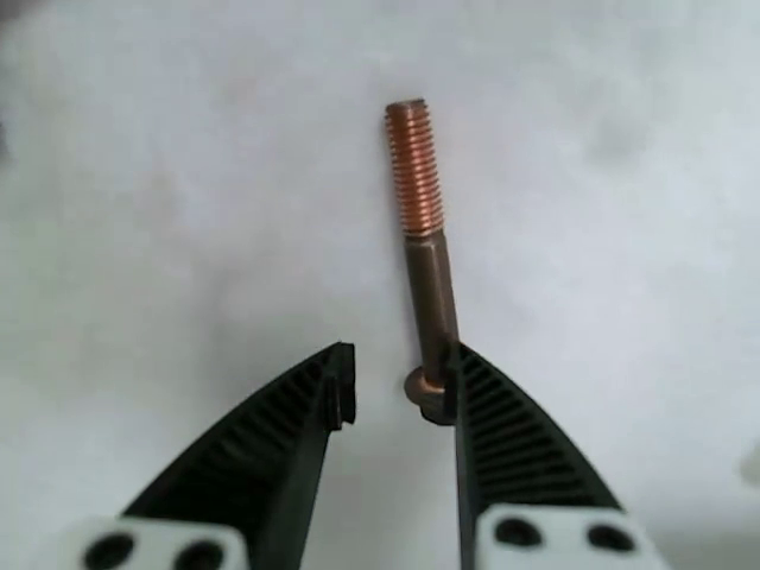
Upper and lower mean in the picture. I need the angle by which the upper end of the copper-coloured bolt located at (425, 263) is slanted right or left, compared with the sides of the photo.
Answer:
5 degrees left
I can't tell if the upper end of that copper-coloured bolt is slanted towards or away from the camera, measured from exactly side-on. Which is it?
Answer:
Towards the camera
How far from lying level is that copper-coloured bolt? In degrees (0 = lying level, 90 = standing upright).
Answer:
1 degree
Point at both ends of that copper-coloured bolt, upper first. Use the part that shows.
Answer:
(411, 100) and (438, 422)
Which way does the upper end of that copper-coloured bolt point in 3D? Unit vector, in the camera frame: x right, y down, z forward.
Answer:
x=-0.11, y=-0.92, z=-0.37
